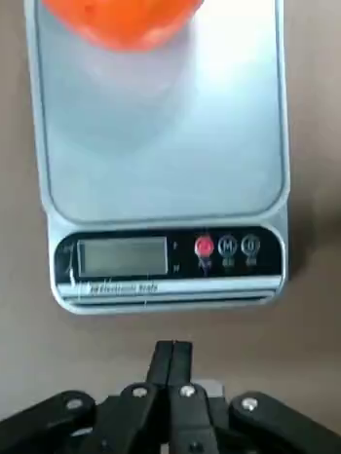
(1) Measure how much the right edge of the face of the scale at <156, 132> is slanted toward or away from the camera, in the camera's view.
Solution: 2° toward.
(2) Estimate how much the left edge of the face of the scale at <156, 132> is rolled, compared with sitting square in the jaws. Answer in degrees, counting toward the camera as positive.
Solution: 5
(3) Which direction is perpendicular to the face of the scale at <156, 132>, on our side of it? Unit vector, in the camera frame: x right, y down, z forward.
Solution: x=0.01, y=0.05, z=-1.00
